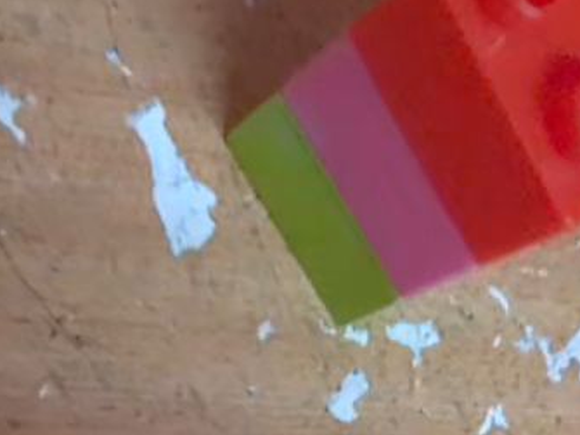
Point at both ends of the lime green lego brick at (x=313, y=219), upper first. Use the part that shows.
(x=248, y=115) and (x=375, y=318)
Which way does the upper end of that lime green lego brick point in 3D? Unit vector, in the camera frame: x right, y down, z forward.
[-0.58, -0.81, 0.01]
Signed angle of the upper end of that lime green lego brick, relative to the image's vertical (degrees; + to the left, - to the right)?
32
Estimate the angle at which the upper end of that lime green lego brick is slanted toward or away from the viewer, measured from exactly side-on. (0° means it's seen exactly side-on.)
0°
